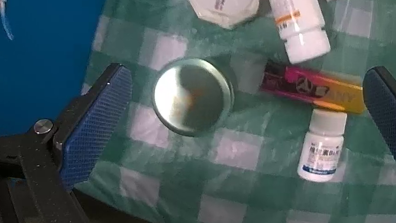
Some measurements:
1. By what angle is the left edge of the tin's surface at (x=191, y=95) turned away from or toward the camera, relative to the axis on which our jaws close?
Away by 4 deg.
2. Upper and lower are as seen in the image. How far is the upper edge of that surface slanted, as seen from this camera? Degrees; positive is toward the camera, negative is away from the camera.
4
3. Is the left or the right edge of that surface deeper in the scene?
Left.
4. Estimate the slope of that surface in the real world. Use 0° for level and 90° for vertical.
4 deg.
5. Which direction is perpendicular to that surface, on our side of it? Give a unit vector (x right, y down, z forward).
(-0.23, 0.12, -0.97)
